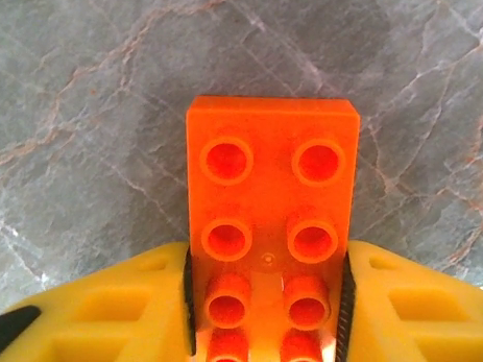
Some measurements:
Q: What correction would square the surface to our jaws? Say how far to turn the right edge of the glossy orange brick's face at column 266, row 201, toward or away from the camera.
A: turn it toward the camera by 1°
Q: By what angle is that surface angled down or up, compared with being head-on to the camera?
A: down by 27°
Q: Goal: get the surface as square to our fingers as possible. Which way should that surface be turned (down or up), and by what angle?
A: turn it down by 11°
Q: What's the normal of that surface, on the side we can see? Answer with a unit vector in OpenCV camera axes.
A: (-0.05, 0.41, -0.91)
